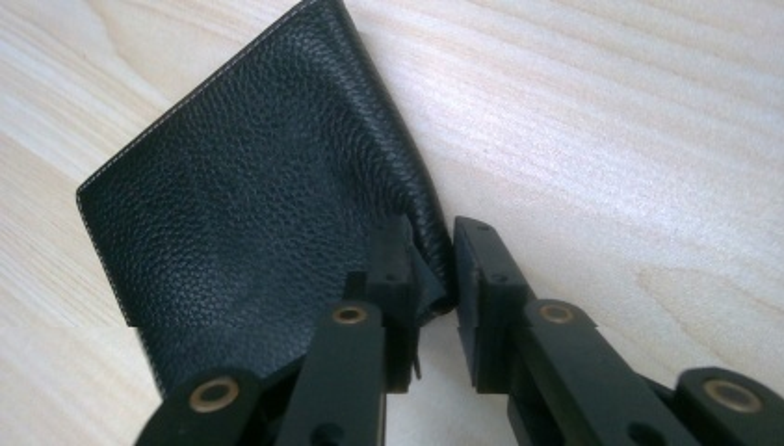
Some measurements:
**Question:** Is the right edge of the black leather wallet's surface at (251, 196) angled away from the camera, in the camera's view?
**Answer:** no

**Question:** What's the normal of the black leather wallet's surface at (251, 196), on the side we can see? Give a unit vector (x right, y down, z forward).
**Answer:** (-0.22, 0.02, -0.98)

